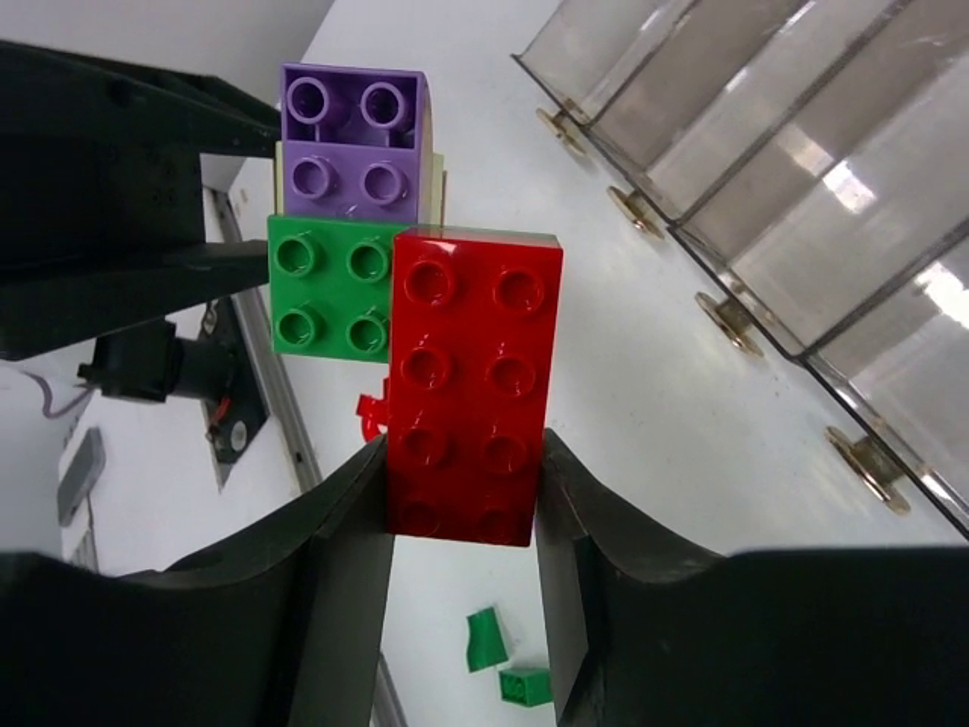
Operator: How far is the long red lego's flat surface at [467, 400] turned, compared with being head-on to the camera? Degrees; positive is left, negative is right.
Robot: 4
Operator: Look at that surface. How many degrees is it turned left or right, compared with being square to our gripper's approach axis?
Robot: left by 2°
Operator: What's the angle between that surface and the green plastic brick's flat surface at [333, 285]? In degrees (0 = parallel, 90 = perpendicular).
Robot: 2°
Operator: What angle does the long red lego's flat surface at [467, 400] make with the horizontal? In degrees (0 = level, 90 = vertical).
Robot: 47°
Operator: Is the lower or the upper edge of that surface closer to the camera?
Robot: upper
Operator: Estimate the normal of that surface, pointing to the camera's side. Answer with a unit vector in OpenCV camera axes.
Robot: (-0.04, 0.25, -0.97)
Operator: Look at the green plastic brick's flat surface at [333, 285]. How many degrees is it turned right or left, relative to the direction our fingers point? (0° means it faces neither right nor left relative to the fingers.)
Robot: left by 5°
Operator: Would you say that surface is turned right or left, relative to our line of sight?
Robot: left
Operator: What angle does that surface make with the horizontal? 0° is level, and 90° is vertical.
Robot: 45°
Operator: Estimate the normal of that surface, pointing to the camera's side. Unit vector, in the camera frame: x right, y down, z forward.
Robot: (-0.07, 0.25, -0.97)
